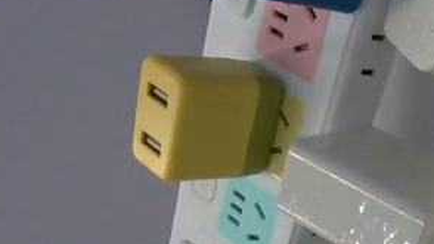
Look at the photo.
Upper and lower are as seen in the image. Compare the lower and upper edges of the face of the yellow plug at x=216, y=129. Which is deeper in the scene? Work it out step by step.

Normal (right, down, forward): (0.48, 0.36, -0.80)
Result: lower

